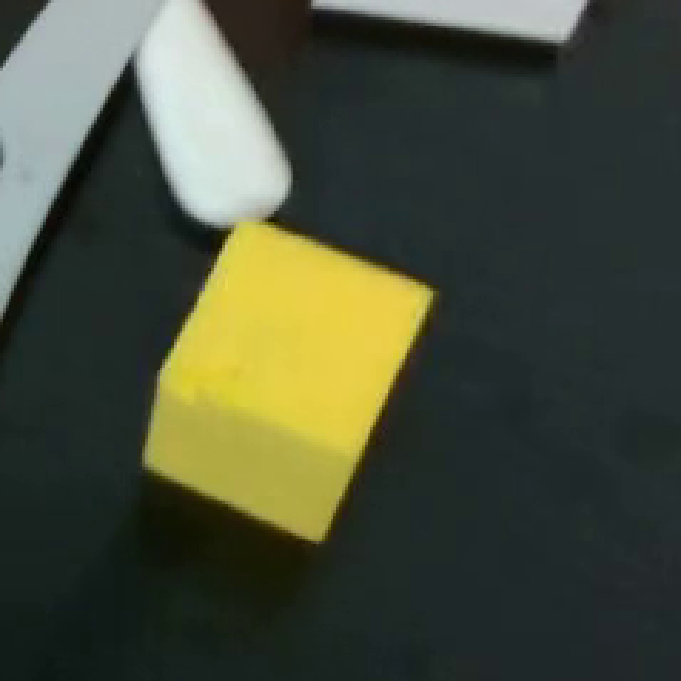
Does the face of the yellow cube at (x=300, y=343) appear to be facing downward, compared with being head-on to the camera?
No.
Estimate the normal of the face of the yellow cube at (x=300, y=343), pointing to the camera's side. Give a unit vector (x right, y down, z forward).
(0.16, -0.43, -0.89)
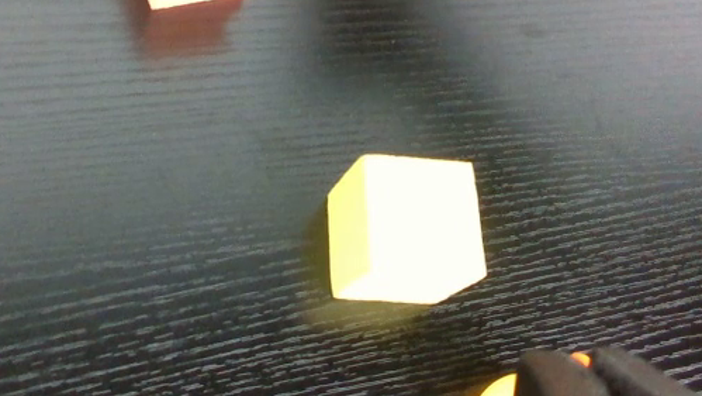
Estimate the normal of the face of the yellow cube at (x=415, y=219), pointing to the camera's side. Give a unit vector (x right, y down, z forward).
(0.30, -0.34, -0.89)
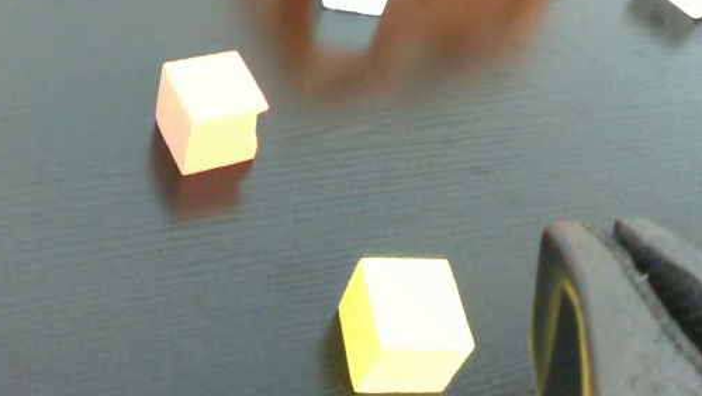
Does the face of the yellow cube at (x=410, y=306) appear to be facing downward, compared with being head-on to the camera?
No.
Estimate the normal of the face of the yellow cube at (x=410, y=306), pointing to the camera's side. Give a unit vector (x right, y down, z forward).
(0.25, -0.58, -0.78)
